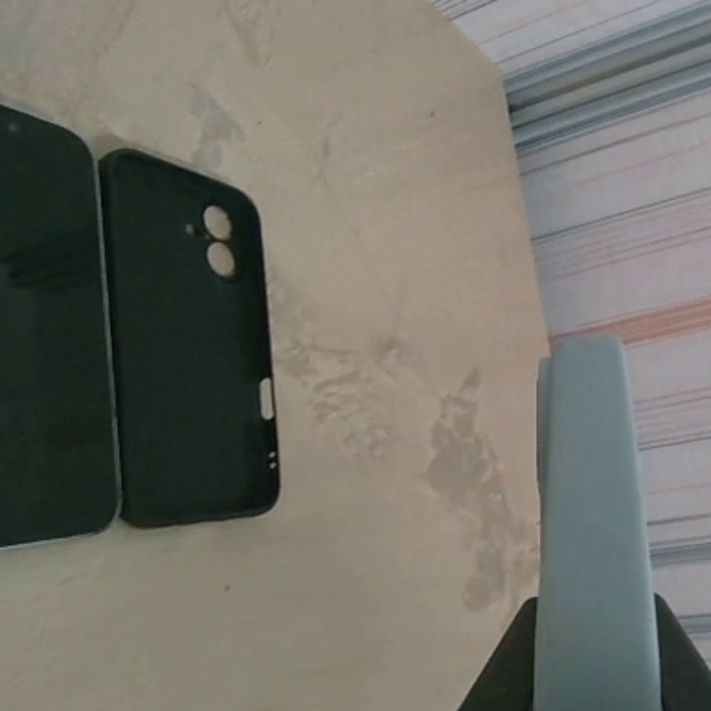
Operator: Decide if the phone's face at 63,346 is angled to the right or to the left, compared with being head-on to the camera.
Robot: to the right
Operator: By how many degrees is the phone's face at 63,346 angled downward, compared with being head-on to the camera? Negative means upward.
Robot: -14
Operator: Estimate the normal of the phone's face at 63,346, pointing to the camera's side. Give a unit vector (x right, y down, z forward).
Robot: [0.78, -0.20, -0.59]
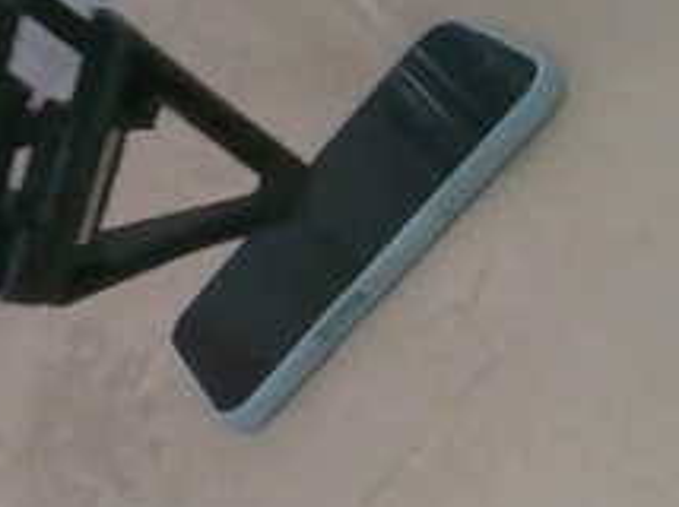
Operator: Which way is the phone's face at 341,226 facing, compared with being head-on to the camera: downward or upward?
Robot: upward
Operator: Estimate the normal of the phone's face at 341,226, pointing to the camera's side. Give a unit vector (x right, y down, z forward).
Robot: [-0.63, -0.52, -0.58]
